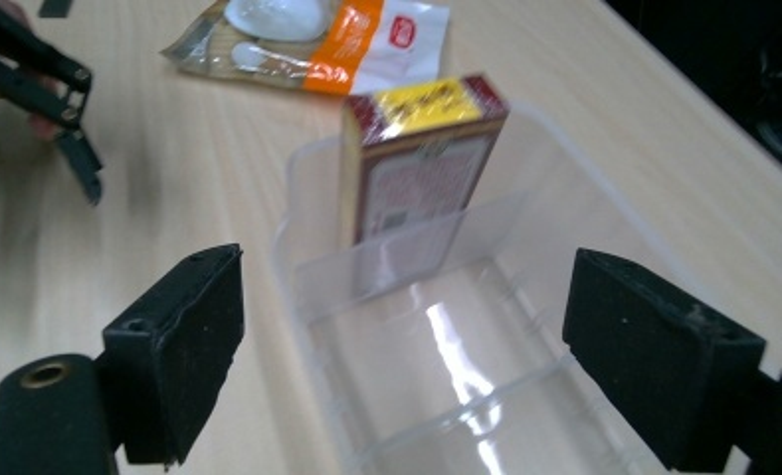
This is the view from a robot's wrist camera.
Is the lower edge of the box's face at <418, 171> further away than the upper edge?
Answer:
yes
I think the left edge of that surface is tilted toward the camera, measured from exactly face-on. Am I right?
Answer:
yes
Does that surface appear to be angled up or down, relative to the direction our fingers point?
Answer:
down
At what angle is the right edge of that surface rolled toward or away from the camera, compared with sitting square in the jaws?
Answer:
20° away from the camera
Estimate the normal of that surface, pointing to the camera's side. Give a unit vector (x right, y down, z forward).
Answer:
[0.37, 0.80, -0.47]
